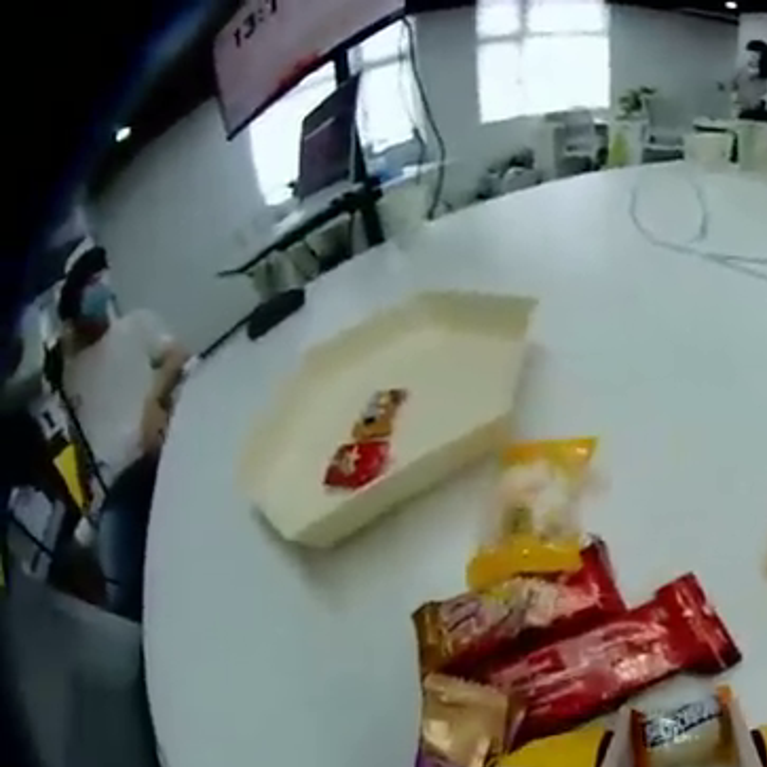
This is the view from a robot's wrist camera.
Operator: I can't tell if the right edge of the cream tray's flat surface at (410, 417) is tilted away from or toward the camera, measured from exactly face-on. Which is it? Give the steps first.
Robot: Normal (right, down, forward): (-0.42, -0.78, -0.46)
Result: Toward.
